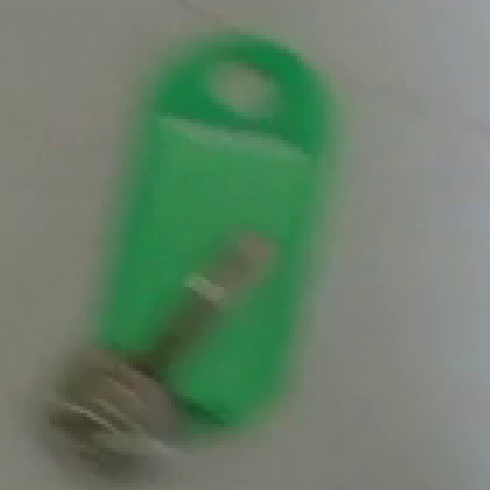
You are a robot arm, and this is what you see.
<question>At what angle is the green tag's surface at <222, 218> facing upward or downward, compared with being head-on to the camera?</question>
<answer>down by 8 deg</answer>
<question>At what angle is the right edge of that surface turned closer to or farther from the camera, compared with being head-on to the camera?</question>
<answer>farther by 8 deg</answer>
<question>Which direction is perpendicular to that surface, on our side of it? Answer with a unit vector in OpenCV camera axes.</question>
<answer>[0.15, 0.16, -0.98]</answer>
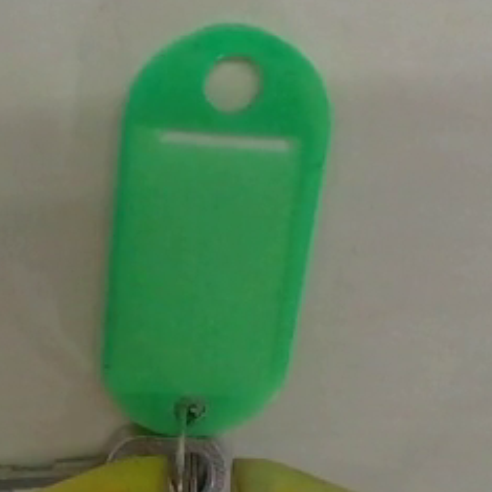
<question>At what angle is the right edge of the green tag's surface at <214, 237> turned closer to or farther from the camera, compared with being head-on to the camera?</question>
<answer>farther by 10 deg</answer>
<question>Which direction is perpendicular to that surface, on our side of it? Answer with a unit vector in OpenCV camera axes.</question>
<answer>[0.19, 0.41, -0.89]</answer>
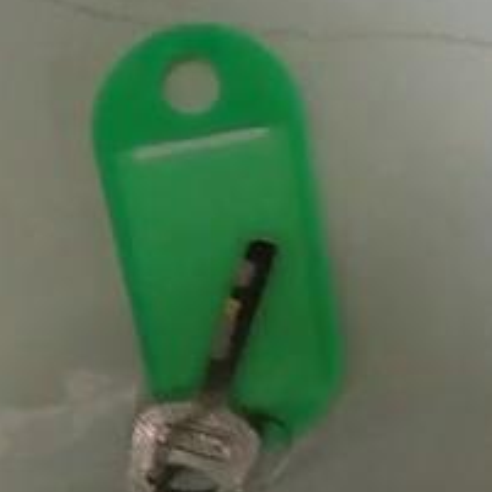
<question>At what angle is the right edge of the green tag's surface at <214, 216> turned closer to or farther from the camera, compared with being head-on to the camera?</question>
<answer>farther by 1 deg</answer>
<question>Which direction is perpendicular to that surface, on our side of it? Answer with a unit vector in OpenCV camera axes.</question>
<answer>[0.04, 0.33, -0.94]</answer>
